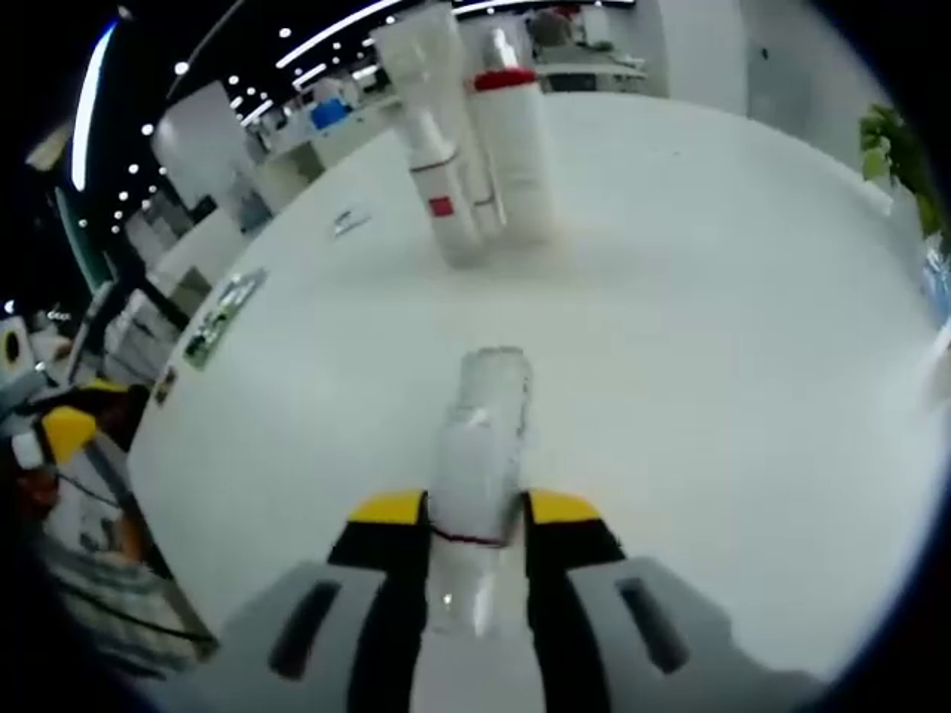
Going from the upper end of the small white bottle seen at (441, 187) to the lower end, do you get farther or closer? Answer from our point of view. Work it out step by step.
Ends: lower (466, 267); upper (415, 109)
Axis, upper to lower (right, down, forward): (0.23, 0.64, 0.74)
Result: Farther

